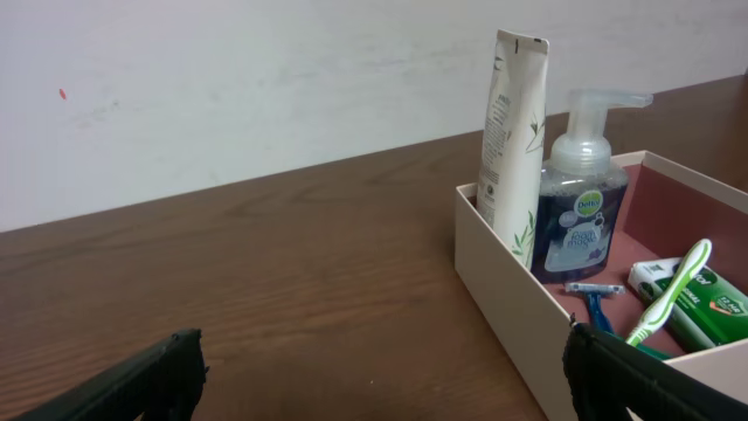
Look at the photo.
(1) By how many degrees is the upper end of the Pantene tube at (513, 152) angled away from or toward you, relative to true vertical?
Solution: 7° away
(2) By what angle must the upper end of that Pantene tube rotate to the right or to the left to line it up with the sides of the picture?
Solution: turn it 4° left
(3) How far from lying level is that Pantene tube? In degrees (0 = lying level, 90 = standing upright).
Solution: 83°
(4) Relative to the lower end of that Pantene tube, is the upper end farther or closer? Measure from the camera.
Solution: closer
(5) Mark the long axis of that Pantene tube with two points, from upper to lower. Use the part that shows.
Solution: (522, 29) and (505, 264)
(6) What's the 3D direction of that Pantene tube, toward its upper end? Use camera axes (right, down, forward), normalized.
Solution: [-0.08, -0.91, -0.40]
